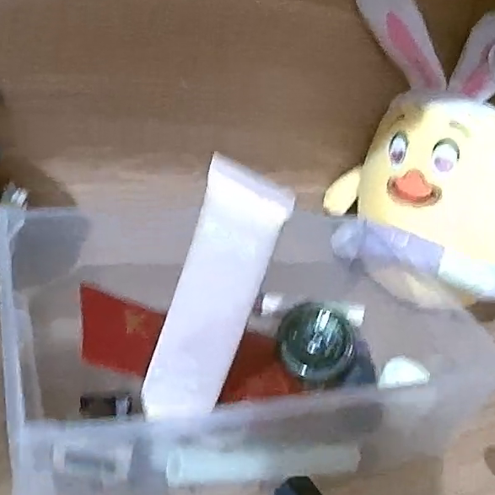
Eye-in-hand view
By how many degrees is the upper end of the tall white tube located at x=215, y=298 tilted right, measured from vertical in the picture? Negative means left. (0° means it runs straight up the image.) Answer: 19
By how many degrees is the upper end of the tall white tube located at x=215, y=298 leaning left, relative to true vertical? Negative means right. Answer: -5
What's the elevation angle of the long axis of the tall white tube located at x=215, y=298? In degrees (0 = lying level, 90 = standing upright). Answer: 85 degrees
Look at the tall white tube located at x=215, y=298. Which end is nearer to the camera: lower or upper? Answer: upper
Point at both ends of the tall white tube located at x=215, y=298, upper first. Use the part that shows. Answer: x=258, y=167 and x=167, y=427
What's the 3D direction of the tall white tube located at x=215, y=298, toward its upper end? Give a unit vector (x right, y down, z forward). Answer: x=0.31, y=-0.85, z=-0.44
